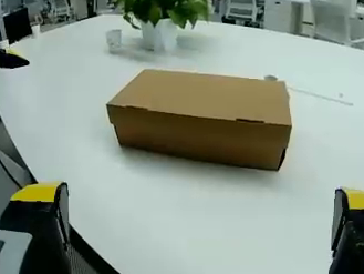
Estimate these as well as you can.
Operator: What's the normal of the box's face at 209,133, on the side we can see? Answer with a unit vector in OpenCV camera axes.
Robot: (-0.31, 0.63, -0.71)
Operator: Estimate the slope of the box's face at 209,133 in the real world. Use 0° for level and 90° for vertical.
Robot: 89 deg
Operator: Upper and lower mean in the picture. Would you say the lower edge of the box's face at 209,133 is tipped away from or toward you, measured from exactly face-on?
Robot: away
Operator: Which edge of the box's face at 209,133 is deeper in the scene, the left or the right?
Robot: left
